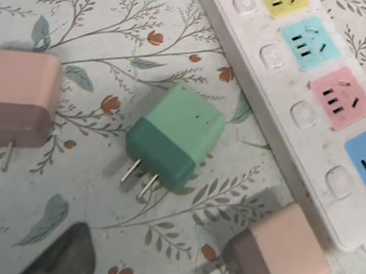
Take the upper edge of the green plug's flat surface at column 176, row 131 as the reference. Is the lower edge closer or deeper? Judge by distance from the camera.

closer

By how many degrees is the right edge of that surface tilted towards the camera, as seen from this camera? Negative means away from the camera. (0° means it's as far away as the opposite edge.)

-5

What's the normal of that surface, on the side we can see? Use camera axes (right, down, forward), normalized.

[0.09, -0.34, -0.94]

